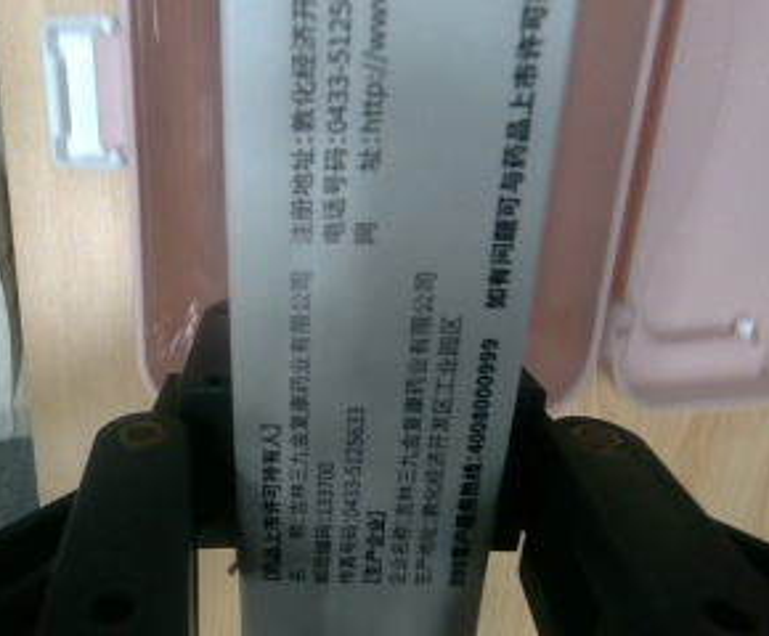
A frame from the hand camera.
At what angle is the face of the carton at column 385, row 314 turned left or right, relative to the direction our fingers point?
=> 2 degrees left
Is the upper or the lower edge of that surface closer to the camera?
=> upper
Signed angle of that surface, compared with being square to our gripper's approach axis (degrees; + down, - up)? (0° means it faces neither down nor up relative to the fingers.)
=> 4
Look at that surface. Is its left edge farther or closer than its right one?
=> closer
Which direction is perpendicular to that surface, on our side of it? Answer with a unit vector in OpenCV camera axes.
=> [0.14, 0.36, -0.92]
